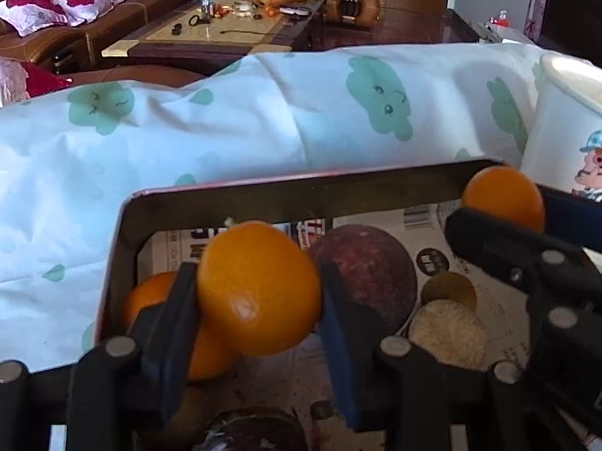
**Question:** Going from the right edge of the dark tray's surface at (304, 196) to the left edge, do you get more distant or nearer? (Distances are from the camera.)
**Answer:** Nearer

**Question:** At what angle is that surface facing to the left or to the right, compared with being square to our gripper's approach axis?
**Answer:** 10° to the right

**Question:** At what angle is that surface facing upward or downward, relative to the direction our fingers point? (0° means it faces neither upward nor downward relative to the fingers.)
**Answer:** 28° downward

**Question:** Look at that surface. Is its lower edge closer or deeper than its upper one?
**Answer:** Deeper

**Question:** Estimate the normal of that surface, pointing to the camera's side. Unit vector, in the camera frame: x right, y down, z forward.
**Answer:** x=0.23, y=0.77, z=-0.60

